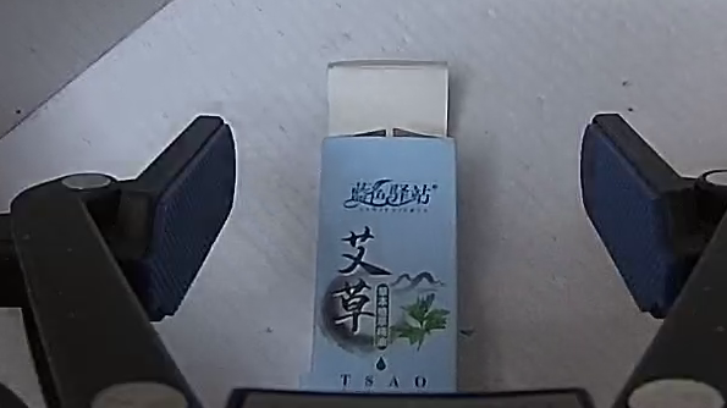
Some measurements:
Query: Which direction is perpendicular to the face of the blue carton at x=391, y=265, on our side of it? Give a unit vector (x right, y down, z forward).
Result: [-0.04, -0.23, -0.97]
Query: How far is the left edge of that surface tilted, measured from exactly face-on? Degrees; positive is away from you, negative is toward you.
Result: 1
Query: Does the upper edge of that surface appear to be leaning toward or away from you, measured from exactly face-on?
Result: away
